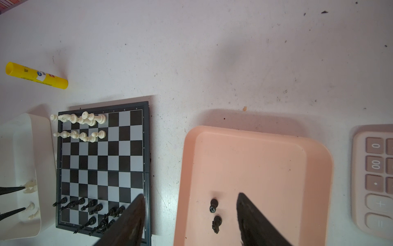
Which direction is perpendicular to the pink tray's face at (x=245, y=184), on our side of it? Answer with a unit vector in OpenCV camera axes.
x=-0.24, y=-0.05, z=-0.97
